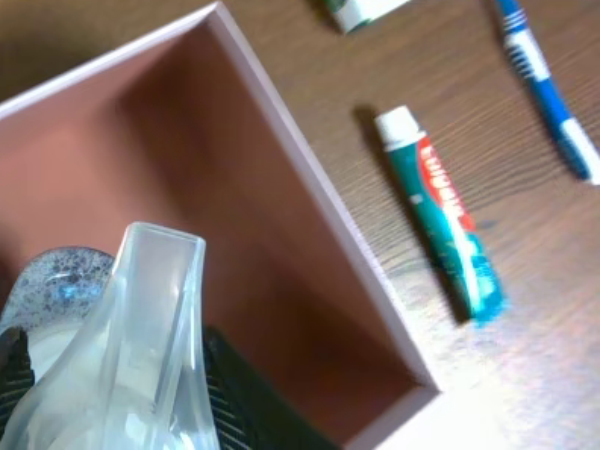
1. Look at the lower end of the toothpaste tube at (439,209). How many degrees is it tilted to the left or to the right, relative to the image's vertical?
Right by 26°.
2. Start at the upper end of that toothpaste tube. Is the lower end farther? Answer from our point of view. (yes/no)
Yes.
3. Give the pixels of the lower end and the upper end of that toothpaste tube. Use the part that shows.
(493,320) and (390,110)
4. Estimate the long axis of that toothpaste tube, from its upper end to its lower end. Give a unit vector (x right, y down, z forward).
(0.40, 0.89, 0.22)
